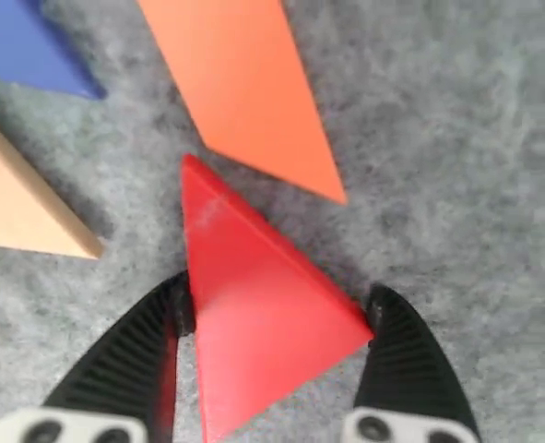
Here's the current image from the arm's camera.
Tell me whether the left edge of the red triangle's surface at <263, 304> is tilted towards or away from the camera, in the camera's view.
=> away
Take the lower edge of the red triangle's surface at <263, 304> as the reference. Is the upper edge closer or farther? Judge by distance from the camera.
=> closer
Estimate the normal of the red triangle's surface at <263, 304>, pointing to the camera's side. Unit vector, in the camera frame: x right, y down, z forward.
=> x=-0.10, y=0.46, z=-0.88
